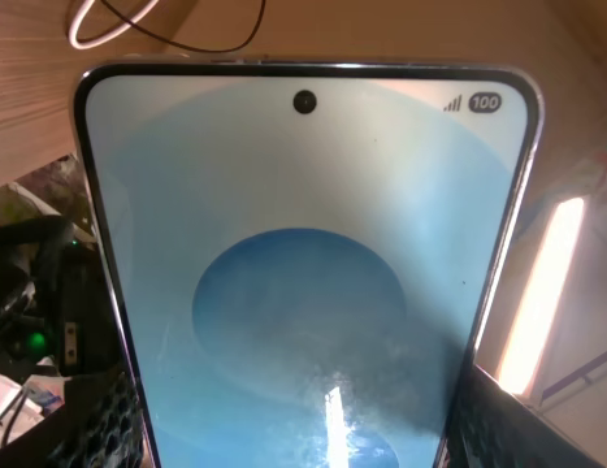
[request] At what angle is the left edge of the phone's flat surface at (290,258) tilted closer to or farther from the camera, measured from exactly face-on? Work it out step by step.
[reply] Normal (right, down, forward): (-0.01, 0.43, -0.90)
Result: 3 deg farther from the camera
